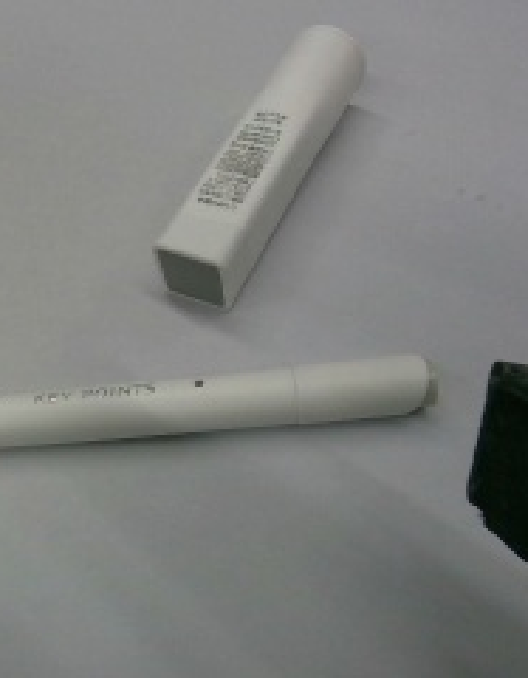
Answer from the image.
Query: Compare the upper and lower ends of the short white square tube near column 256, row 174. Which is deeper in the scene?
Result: upper
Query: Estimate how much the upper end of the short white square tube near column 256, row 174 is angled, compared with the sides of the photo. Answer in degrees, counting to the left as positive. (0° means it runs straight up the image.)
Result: -33
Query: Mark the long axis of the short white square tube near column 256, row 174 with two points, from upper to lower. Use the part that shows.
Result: column 348, row 33 and column 177, row 294
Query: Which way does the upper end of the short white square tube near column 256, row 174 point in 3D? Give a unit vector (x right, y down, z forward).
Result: x=0.43, y=-0.78, z=0.46
